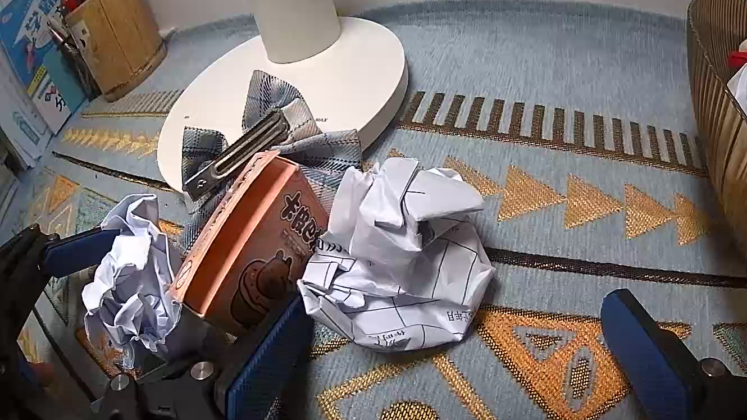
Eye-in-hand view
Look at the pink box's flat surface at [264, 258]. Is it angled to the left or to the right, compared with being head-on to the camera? right
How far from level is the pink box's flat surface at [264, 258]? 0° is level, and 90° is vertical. 79°
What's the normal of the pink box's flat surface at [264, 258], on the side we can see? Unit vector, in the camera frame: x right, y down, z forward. x=0.80, y=0.21, z=-0.57
